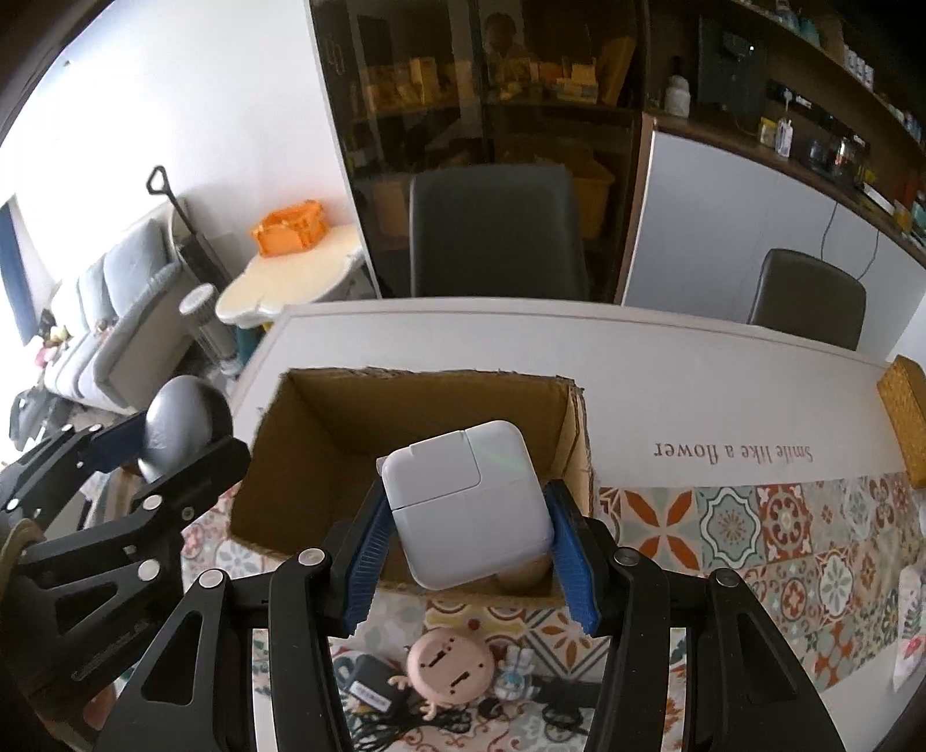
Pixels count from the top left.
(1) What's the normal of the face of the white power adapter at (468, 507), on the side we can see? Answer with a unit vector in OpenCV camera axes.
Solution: x=-0.01, y=-0.36, z=-0.93
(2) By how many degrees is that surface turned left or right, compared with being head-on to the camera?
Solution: 0°.
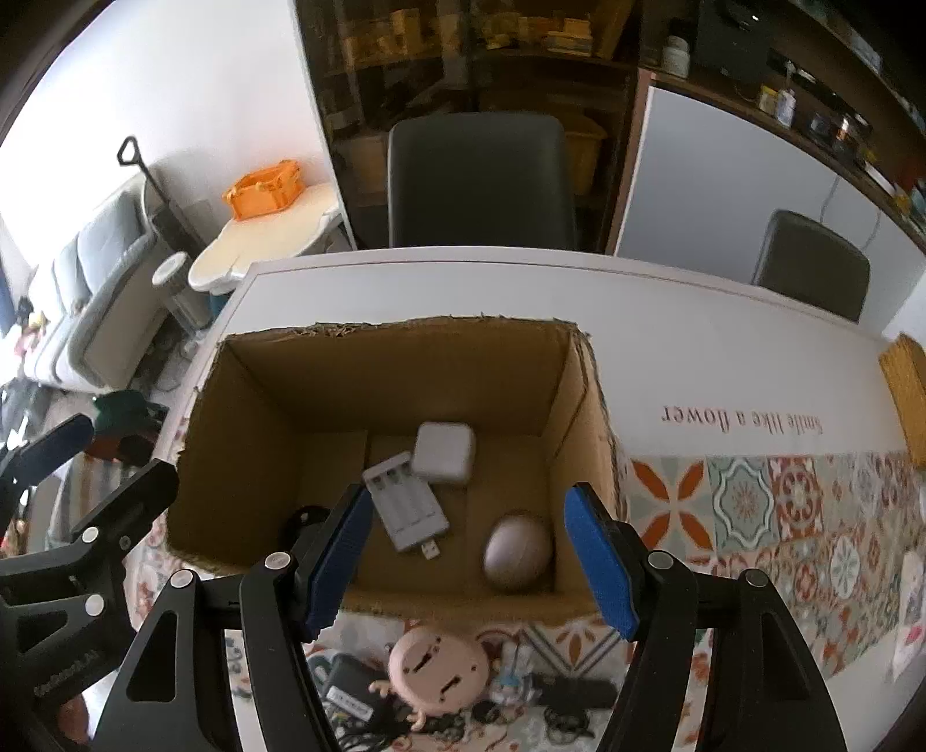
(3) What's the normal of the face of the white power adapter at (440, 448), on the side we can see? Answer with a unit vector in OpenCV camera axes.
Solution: x=-0.23, y=-0.50, z=-0.83
